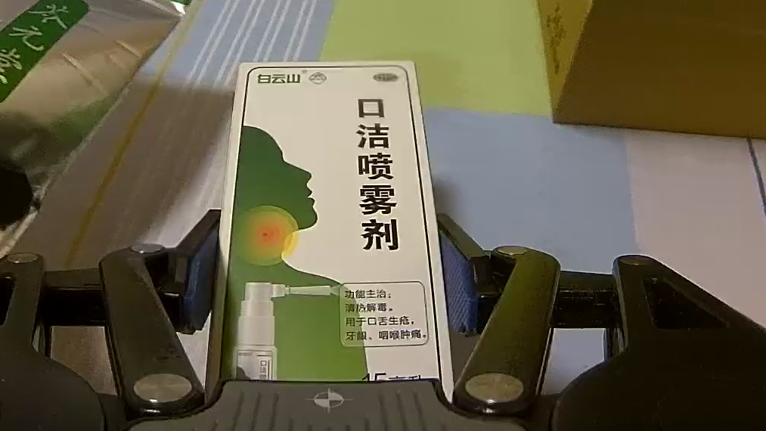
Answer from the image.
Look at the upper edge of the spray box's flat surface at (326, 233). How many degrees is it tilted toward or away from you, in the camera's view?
Away by 28°

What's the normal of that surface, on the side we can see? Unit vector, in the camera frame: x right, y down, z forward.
[0.07, -0.50, -0.87]

